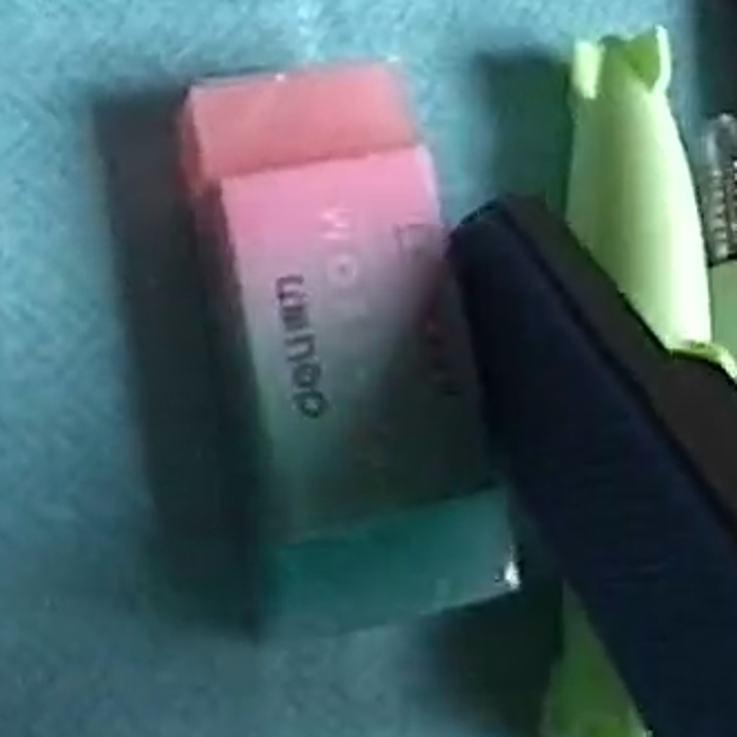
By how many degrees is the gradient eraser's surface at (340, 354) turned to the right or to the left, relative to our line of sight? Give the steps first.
Normal (right, down, forward): x=0.29, y=-0.18, z=-0.94
Result: 16° right

